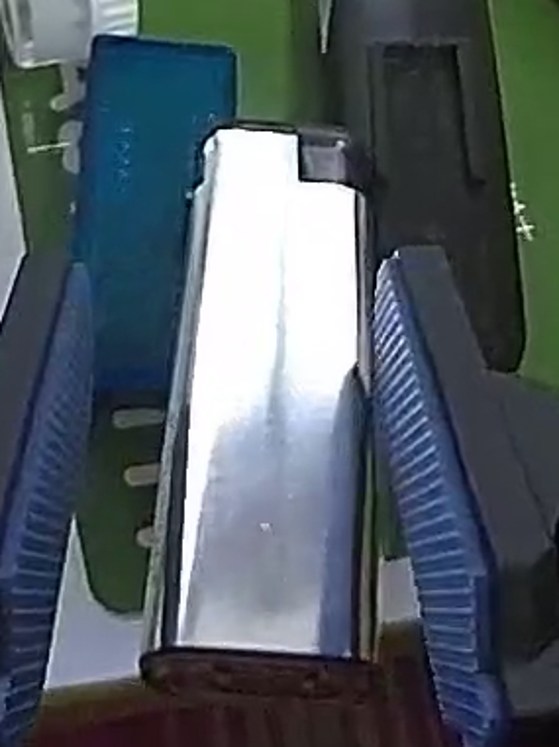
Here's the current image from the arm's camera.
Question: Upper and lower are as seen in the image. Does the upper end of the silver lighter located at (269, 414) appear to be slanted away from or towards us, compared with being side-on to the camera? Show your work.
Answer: Ends: upper (273, 126); lower (262, 699)
Axis, lower to upper (right, down, forward): x=0.01, y=-0.79, z=0.61
Result: Away from us

